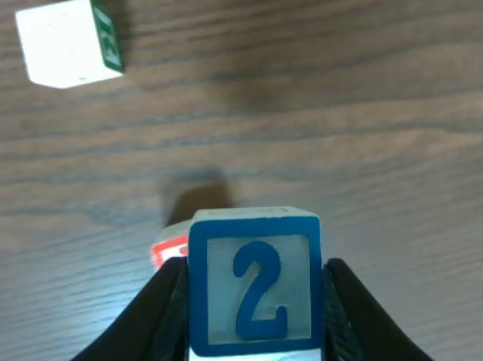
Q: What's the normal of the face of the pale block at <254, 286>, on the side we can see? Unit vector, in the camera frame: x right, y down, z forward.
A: [0.07, -0.03, -1.00]
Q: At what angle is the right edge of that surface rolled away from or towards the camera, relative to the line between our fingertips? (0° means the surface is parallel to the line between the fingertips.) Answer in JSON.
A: {"direction": "away", "degrees": 6}
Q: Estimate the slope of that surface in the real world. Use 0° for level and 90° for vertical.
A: 10°
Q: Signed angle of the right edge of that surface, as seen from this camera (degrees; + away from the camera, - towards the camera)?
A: 6
